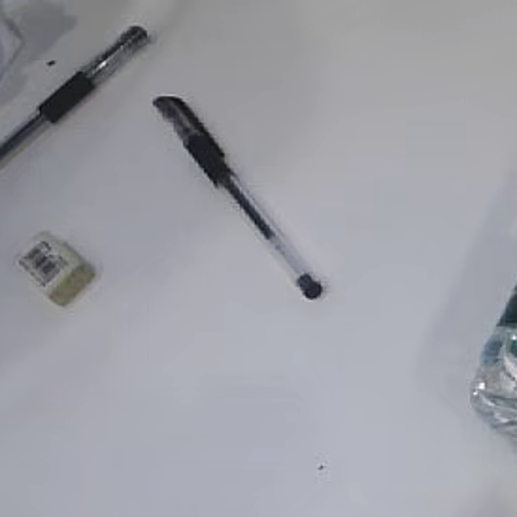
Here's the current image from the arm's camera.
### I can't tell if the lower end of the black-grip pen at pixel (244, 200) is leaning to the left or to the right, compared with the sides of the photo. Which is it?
To the right.

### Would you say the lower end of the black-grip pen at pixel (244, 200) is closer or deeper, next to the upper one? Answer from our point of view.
Closer.

